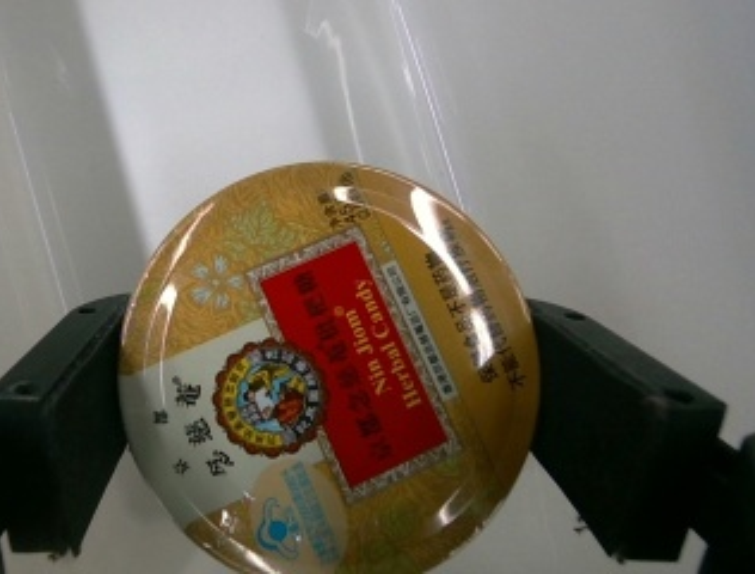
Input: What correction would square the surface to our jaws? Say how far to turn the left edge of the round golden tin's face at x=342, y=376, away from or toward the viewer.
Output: Turn it 1° away from the viewer.
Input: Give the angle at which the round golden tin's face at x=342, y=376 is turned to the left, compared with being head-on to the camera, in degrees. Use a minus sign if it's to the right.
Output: -9
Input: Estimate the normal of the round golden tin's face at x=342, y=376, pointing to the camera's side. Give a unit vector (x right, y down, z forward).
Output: x=0.22, y=-0.10, z=-0.97
